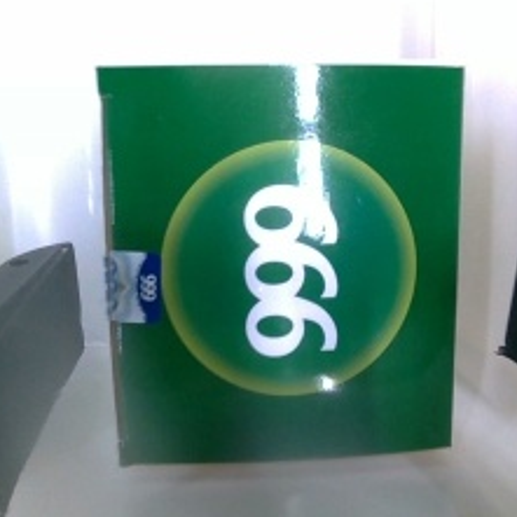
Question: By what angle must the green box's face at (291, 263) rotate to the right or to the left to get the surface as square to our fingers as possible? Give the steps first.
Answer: Normal (right, down, forward): x=0.08, y=0.17, z=-0.98
Fingers: x=-0.02, y=-0.35, z=0.94
Result: turn it left by 4 degrees

